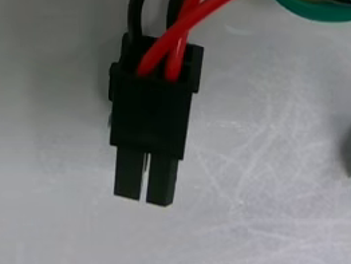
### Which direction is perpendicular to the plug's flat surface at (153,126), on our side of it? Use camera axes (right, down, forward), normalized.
[-0.03, 0.61, -0.79]

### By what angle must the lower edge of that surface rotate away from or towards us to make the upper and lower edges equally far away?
Turn it towards us by 37°

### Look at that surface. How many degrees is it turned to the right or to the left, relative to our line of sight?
Left by 5°

